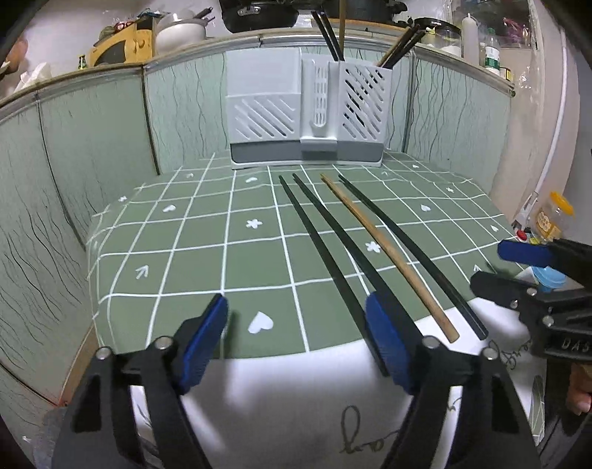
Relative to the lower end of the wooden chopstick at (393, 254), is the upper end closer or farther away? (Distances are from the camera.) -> farther away
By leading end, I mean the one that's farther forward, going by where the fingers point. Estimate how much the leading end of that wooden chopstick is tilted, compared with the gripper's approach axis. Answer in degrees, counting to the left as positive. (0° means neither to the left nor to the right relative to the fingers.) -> 18
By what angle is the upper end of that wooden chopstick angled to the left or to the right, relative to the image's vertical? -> 39° left
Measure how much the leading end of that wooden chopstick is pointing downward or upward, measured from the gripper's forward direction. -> 25° up
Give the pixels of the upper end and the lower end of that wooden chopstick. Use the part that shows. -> (321, 174) and (455, 340)
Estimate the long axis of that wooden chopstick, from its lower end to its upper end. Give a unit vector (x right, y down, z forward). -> (-0.29, -0.60, 0.75)
